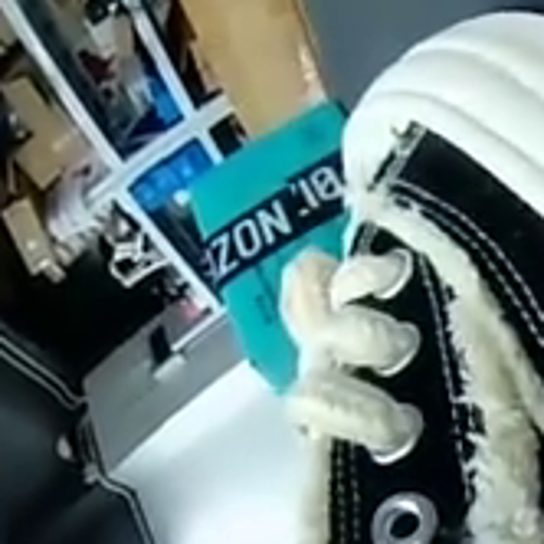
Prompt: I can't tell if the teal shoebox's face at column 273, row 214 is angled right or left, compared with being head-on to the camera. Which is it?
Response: Left

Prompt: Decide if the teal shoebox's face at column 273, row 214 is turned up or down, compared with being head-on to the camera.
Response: Up

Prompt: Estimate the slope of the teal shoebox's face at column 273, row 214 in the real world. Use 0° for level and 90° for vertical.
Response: 90°

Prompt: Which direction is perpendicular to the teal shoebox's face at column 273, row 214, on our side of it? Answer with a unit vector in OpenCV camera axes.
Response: x=-0.41, y=-0.57, z=-0.71

